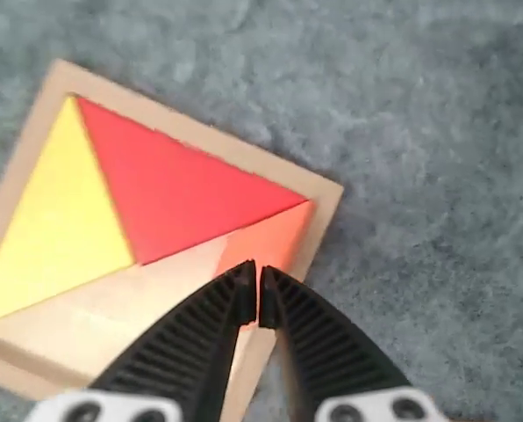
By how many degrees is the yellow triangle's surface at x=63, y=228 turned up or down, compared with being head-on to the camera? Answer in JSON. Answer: {"direction": "down", "degrees": 5}
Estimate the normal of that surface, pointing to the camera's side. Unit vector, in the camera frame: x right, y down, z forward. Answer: [-0.05, 0.04, -1.00]
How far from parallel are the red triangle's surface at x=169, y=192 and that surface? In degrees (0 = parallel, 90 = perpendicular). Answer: 2 degrees.
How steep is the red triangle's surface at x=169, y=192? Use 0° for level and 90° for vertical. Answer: 2 degrees.
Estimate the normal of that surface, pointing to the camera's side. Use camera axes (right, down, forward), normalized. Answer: [-0.02, 0.01, -1.00]
